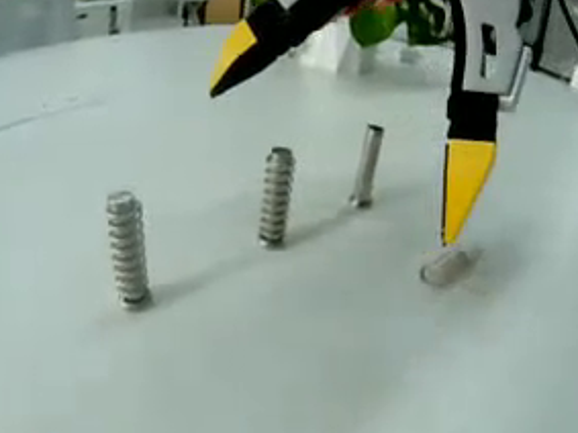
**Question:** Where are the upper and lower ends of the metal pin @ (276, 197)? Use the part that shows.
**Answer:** (282, 147) and (269, 246)

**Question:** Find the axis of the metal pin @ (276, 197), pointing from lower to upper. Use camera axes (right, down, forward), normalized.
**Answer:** (0.13, -0.85, -0.50)

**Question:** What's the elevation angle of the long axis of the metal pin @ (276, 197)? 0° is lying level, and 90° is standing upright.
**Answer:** 88 degrees

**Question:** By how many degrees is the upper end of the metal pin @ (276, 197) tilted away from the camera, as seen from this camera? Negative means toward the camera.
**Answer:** -28

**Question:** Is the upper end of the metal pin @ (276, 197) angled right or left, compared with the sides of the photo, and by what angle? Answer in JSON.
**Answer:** {"direction": "right", "degrees": 7}

